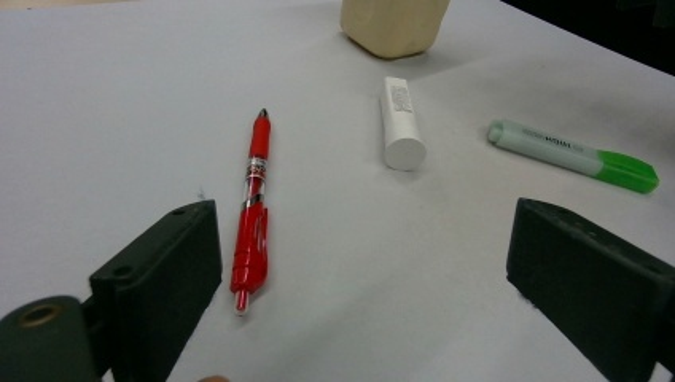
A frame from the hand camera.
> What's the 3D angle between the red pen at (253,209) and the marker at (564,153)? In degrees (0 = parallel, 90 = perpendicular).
65 degrees
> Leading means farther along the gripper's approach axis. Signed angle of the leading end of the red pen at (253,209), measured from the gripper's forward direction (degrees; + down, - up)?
-31
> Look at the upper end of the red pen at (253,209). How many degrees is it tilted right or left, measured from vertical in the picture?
4 degrees right
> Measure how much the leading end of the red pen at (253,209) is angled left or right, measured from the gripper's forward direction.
7 degrees left
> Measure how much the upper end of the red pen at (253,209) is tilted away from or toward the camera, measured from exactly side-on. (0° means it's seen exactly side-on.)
43 degrees away from the camera
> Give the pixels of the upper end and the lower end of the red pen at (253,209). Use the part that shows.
(261,108) and (246,314)
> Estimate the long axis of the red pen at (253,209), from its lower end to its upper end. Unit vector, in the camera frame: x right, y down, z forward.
x=-0.10, y=-0.74, z=0.66
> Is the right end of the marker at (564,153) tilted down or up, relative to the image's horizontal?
down
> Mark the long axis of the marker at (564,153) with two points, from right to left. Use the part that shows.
(658,183) and (489,128)
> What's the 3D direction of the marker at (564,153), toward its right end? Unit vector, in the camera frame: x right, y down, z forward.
x=0.93, y=0.34, z=-0.11
